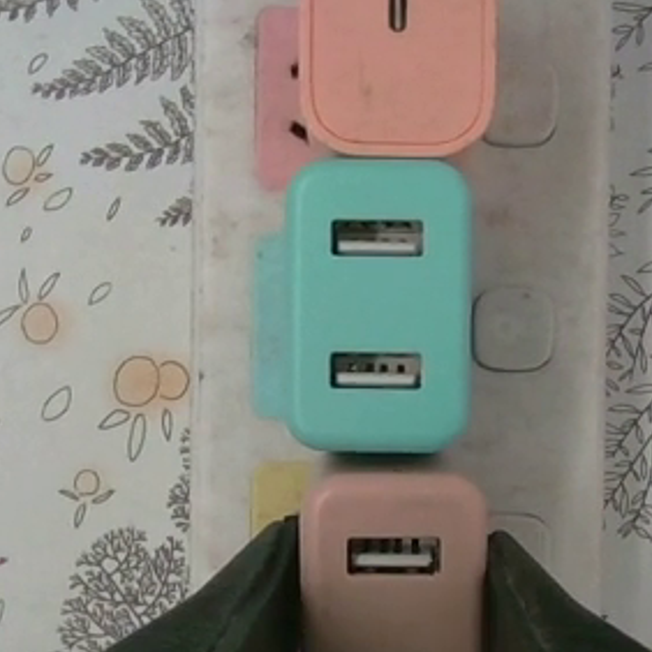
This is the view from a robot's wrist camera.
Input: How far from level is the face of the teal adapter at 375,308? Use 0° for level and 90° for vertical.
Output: 0 degrees
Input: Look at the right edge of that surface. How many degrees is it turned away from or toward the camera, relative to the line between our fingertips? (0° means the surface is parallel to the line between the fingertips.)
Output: 2 degrees away
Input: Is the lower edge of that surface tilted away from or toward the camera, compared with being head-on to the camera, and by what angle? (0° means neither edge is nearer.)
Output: 6 degrees toward
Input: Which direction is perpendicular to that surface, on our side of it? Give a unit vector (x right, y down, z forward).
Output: x=-0.04, y=-0.09, z=-1.00
